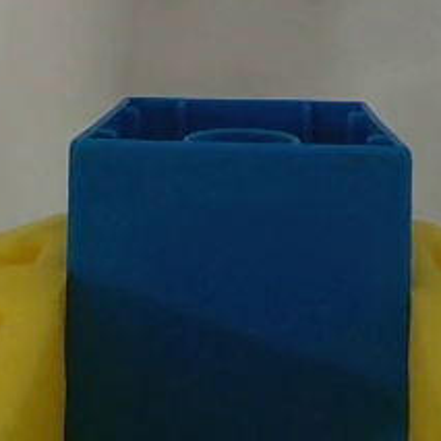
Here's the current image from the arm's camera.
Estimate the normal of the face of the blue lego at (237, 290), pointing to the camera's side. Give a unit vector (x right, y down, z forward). (-0.03, 0.26, -0.97)
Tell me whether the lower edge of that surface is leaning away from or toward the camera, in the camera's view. away from the camera
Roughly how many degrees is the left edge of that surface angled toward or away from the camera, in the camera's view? 1° away from the camera
